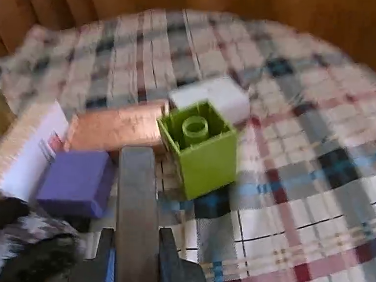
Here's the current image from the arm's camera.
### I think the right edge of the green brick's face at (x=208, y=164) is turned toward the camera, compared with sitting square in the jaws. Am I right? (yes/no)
no

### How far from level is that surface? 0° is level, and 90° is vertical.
90 deg

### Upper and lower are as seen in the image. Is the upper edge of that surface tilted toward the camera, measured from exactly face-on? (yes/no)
yes

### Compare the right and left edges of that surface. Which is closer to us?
left

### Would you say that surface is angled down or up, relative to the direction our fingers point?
down

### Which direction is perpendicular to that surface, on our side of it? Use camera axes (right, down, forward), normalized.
[0.39, 0.60, -0.70]

